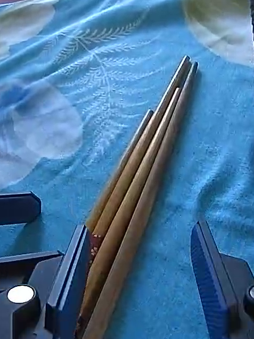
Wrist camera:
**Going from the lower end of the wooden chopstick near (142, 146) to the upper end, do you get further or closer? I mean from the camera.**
Further

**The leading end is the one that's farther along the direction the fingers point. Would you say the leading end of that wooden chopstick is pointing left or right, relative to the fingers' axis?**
Right

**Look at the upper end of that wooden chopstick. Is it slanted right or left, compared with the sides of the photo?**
Right

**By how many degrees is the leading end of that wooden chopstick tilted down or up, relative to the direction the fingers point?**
Up by 40°

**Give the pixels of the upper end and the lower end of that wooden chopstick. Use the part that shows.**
(187, 56) and (96, 235)

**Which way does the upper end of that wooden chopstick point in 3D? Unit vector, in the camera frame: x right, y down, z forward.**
(0.40, -0.78, 0.48)

